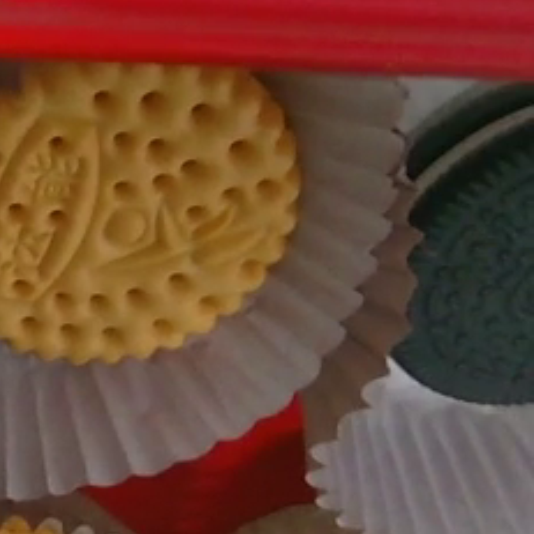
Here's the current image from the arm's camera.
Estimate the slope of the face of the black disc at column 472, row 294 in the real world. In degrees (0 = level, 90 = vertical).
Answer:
4°
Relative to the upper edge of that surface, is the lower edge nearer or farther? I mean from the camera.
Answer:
farther
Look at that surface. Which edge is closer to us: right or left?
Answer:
left
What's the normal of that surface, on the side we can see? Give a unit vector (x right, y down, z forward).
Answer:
x=0.29, y=0.45, z=-0.85
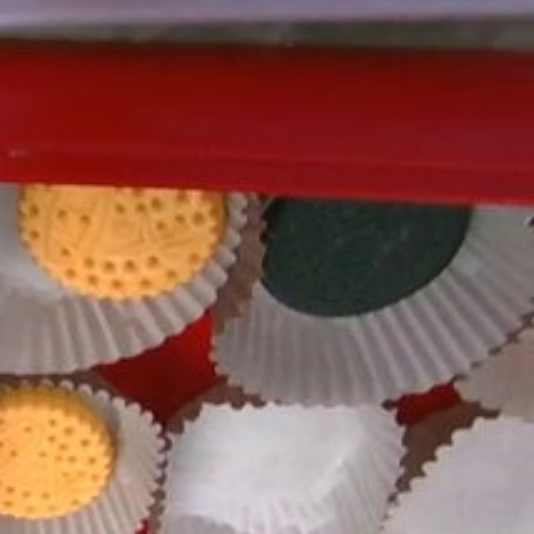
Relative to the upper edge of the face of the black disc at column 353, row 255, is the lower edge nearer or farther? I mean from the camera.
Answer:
farther
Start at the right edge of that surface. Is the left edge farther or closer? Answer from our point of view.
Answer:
closer
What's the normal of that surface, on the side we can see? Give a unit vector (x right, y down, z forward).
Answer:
x=0.27, y=0.60, z=-0.75
